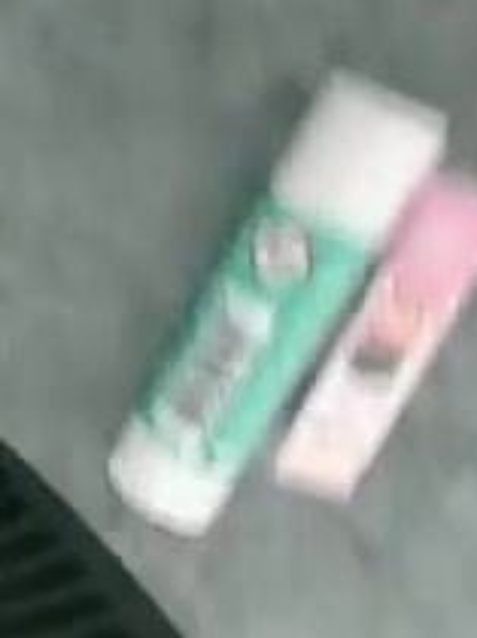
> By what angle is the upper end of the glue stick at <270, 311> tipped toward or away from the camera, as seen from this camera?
9 degrees toward.
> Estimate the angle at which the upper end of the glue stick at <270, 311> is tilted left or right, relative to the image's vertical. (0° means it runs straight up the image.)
31 degrees right.
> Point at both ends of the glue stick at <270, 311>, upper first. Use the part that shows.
<398, 96> and <147, 517>
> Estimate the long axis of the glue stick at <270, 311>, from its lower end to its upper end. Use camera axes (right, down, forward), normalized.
[0.49, -0.86, -0.16]
